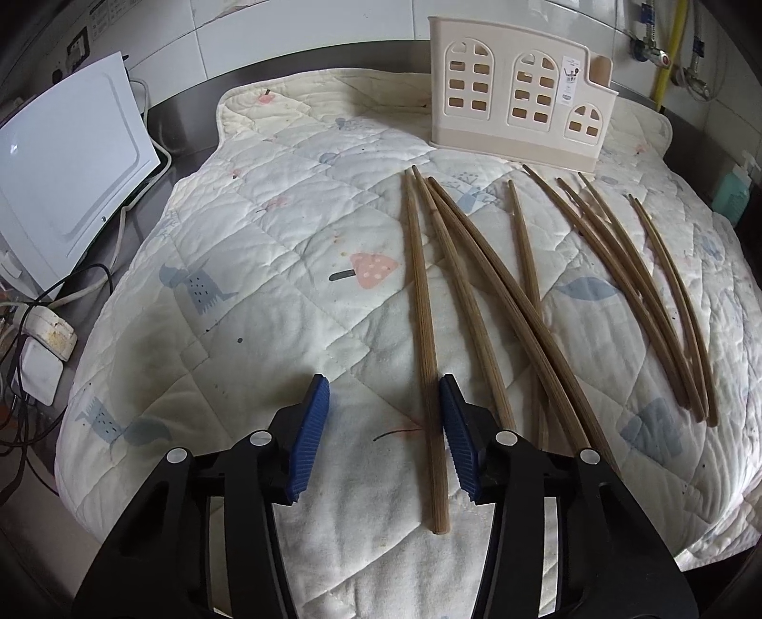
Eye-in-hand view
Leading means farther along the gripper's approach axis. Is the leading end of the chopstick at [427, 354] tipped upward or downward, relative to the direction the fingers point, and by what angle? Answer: Upward by 40°.
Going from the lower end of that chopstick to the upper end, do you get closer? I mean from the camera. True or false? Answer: False.
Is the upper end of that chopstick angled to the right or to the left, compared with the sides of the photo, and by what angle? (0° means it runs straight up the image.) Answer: To the left by 5°.
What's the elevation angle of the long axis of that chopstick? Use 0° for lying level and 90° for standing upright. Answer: 1°.
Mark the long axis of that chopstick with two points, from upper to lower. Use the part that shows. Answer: [406, 172] and [438, 534]
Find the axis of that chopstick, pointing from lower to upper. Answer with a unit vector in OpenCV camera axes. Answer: [0.00, -0.82, 0.57]
